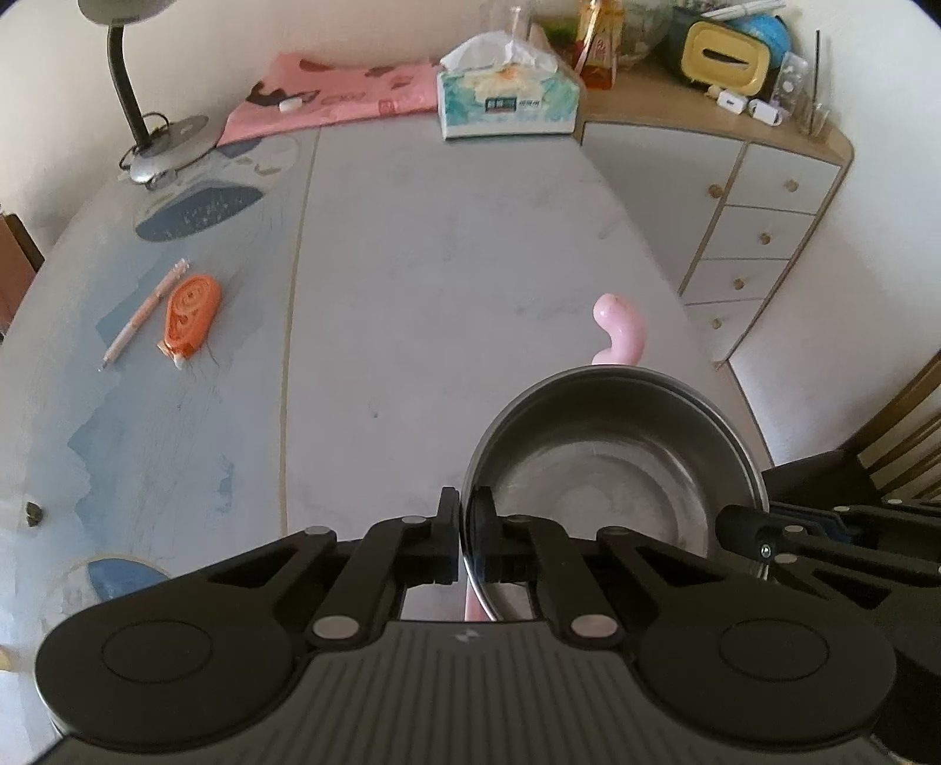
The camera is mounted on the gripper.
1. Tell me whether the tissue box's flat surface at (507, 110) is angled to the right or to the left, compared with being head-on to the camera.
To the right.
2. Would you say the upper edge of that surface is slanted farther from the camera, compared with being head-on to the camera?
No.
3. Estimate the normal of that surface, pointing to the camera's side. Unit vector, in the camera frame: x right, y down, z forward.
[0.14, 0.83, -0.54]
